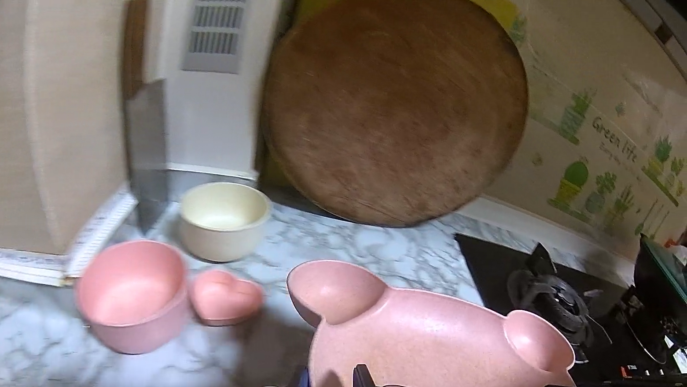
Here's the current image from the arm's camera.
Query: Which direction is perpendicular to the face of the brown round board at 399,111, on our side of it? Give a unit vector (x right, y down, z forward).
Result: [0.14, 0.52, -0.84]
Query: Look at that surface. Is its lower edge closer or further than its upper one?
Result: further
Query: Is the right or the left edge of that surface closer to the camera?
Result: the left edge
